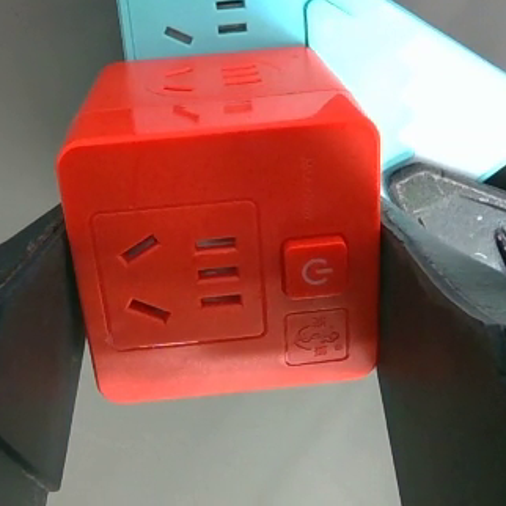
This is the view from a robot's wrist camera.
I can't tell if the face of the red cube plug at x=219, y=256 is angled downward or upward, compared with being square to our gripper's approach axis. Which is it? up
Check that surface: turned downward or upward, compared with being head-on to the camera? down
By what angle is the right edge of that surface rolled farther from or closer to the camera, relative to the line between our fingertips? farther by 5°
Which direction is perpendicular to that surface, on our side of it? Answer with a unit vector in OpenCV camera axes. x=0.11, y=0.50, z=-0.86
